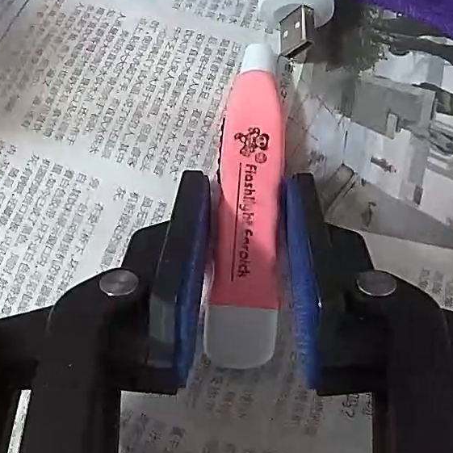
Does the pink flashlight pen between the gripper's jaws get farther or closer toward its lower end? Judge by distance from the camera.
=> closer
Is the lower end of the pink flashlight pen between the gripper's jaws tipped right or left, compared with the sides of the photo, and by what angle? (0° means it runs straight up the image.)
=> left by 4 degrees
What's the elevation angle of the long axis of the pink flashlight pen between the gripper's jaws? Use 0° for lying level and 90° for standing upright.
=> 2 degrees
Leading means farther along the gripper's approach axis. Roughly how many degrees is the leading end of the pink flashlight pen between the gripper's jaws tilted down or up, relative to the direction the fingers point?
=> up by 43 degrees
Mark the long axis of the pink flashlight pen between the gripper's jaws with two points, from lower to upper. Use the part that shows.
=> 238,369 and 260,43
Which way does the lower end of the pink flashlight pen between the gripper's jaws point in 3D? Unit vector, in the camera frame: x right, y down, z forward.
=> [-0.08, 0.97, -0.23]
